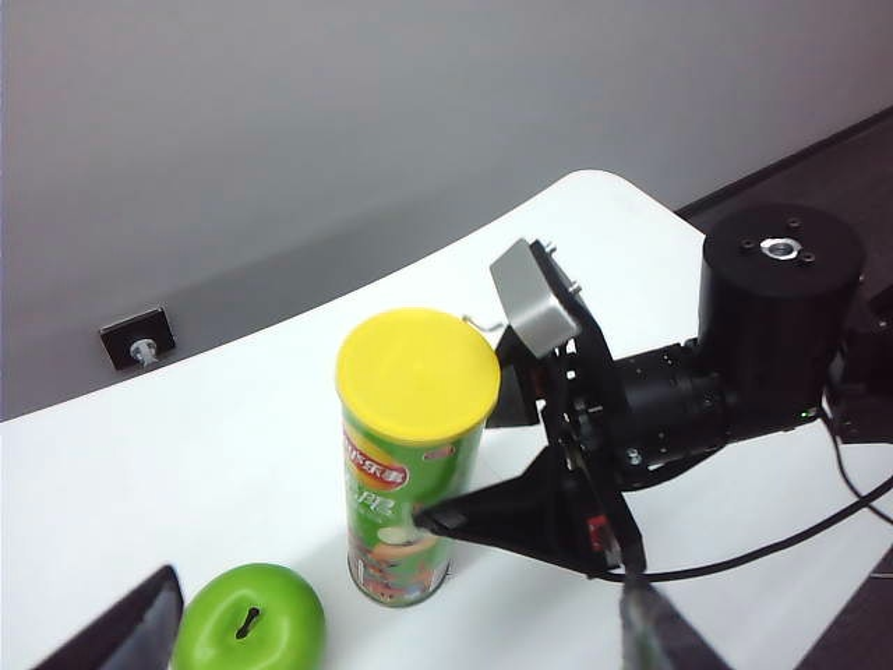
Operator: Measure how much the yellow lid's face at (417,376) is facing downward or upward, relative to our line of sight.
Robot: up by 37°
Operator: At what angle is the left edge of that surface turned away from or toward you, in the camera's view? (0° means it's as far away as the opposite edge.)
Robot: toward by 5°
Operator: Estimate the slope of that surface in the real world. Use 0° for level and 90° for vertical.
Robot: 1°
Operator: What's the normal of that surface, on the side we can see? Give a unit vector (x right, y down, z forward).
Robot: (0.10, -0.65, -0.76)
